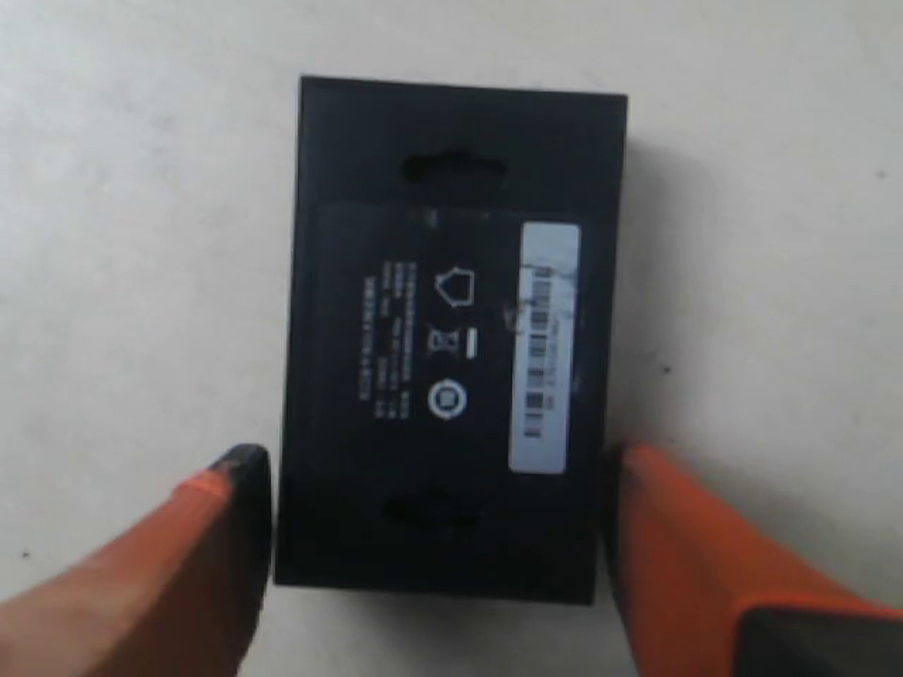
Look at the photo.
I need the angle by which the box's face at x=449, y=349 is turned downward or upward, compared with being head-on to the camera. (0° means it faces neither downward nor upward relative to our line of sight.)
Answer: 6 deg down
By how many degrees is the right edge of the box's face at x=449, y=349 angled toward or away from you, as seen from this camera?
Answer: 0 deg
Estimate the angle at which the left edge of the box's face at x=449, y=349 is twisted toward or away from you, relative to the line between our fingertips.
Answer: 2 deg away
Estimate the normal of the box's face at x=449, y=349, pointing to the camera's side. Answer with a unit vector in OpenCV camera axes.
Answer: (0.00, 0.09, -1.00)
